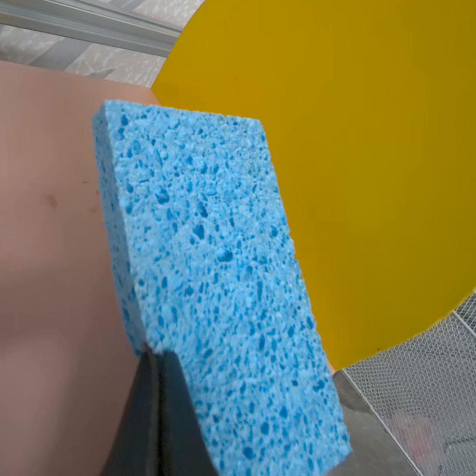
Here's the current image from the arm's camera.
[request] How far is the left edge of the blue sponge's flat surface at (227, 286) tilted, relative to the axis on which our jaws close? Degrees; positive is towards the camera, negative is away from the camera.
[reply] 29
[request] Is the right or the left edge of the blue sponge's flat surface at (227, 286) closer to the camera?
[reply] left
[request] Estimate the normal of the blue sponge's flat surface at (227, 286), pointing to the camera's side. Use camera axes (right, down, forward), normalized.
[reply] [0.67, -0.11, -0.73]
